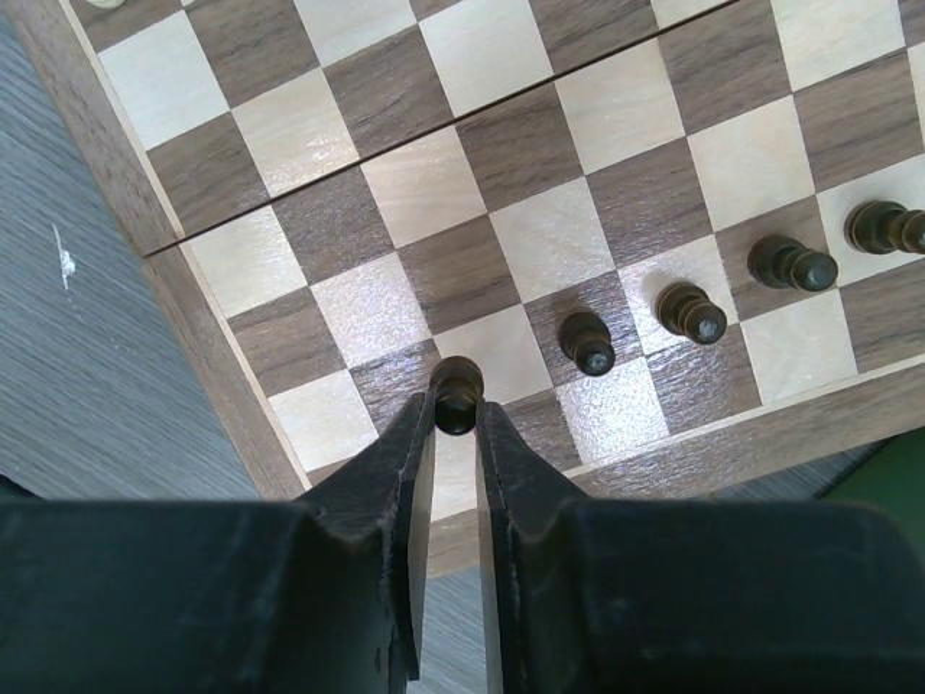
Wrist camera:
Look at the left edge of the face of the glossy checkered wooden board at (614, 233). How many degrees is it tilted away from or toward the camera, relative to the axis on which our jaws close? Away by 3°
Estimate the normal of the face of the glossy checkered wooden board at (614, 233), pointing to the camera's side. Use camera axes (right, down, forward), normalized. [-0.06, 0.27, -0.96]
